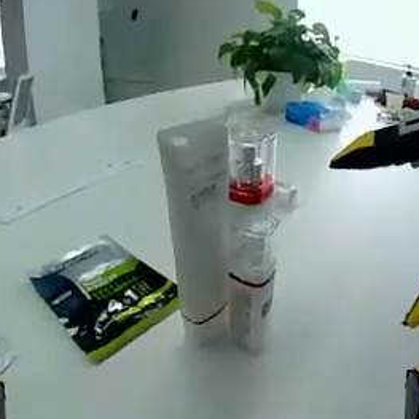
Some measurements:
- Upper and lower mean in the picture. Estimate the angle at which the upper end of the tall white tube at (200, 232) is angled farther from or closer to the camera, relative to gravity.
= farther from the camera by 3 degrees
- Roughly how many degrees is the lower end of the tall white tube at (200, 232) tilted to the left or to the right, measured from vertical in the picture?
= to the right by 3 degrees
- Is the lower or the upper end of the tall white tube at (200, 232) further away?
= the lower end
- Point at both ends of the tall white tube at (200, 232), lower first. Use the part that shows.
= (206, 343) and (195, 121)
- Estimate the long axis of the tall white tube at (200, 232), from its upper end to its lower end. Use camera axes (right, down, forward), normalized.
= [0.03, 0.89, 0.46]
